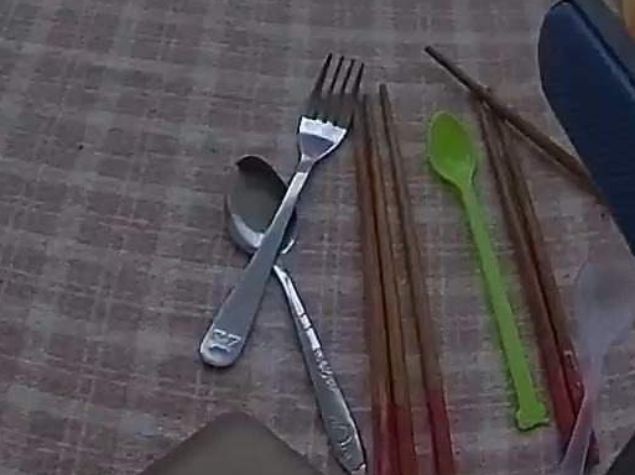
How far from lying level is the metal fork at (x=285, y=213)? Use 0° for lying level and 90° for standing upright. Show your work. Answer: Ends: upper (x=351, y=57); lower (x=211, y=364)
Axis, lower to upper (right, down, forward): [0.32, -0.84, 0.44]
Up: [0.11, -0.43, -0.90]
Result: 0°.
